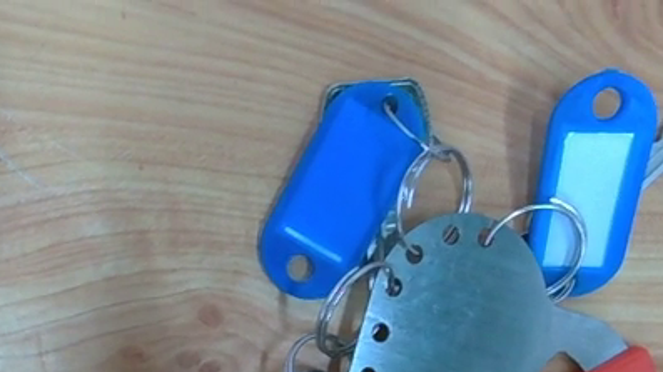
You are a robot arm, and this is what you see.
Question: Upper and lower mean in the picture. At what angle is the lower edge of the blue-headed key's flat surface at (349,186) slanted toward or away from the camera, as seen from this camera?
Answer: toward the camera by 5°

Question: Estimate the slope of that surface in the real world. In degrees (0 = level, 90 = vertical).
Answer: 3°

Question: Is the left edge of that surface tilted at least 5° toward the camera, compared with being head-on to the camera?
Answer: yes

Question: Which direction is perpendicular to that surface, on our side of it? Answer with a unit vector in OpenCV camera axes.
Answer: x=0.26, y=-0.09, z=-0.96

